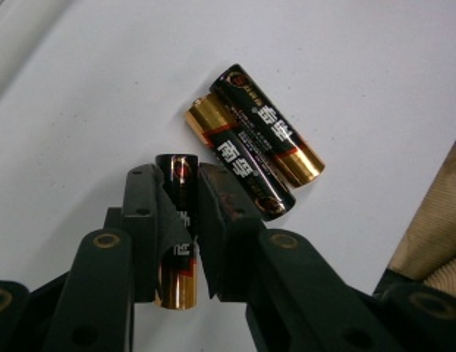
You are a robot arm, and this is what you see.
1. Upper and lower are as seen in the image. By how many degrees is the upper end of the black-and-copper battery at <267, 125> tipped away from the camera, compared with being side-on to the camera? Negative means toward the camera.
-5
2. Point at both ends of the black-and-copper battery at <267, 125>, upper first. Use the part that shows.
<222, 73> and <313, 179>
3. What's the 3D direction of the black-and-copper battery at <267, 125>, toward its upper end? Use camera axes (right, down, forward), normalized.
(-0.63, -0.77, -0.13)
